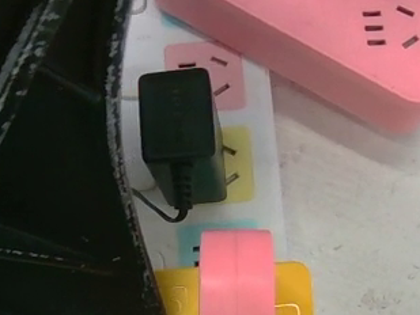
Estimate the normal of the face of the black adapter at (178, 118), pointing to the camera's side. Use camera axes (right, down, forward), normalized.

(-0.06, -0.39, -0.92)

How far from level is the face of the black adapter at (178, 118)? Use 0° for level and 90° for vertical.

3°

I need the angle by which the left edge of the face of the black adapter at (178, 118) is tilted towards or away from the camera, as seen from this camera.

7° away

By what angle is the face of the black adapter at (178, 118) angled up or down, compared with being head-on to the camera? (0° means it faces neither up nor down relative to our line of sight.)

27° up

